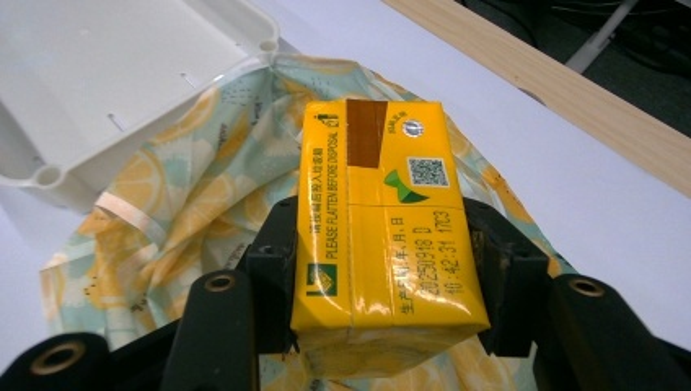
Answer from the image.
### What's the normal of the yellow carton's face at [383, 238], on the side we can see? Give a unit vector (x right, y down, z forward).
(0.03, -0.49, -0.87)

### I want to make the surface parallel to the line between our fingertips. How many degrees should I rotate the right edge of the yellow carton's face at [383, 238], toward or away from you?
Turn it 1 degree toward me.

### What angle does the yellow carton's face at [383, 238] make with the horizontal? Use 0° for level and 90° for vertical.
2 degrees.

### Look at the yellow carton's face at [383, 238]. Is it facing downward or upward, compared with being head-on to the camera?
Up.

